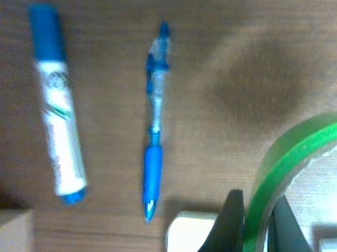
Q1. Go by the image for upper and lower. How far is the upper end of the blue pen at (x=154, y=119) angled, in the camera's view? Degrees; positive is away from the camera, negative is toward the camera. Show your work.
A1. Ends: upper (x=160, y=21); lower (x=149, y=222)
Axis, lower to upper (right, down, forward): x=0.04, y=-0.99, z=-0.13
Result: -7

